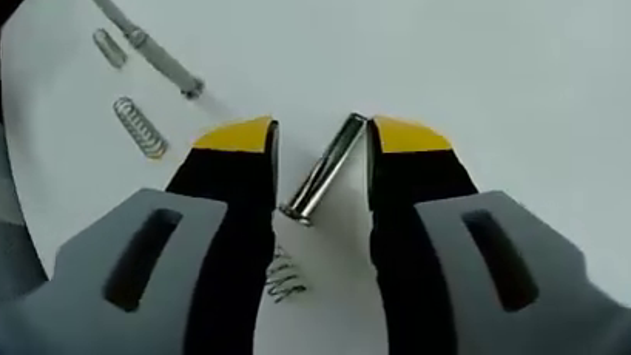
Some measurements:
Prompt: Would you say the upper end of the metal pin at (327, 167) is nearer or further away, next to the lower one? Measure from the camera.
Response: further away

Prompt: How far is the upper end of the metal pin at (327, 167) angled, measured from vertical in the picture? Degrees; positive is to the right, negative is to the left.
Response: 34

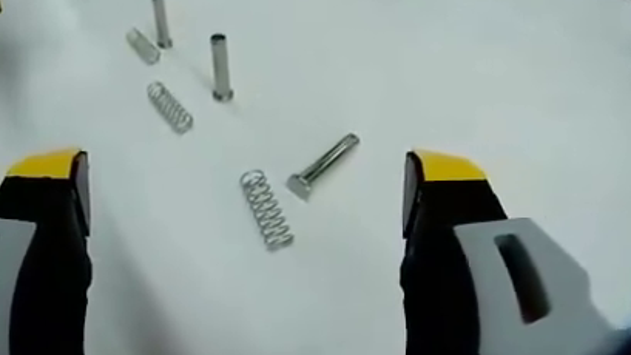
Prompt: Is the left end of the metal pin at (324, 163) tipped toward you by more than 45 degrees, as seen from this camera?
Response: no

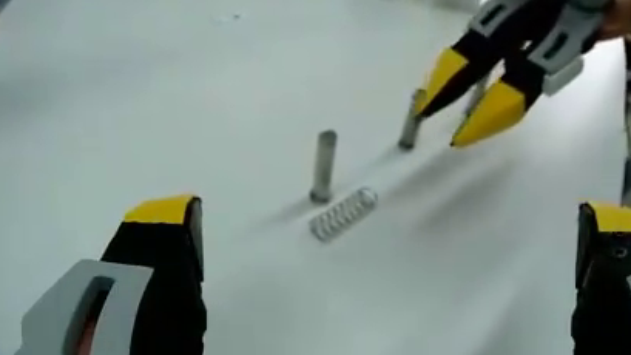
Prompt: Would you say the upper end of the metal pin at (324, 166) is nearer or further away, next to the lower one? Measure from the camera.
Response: nearer

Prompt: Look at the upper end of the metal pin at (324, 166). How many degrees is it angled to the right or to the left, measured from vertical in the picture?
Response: 7 degrees right

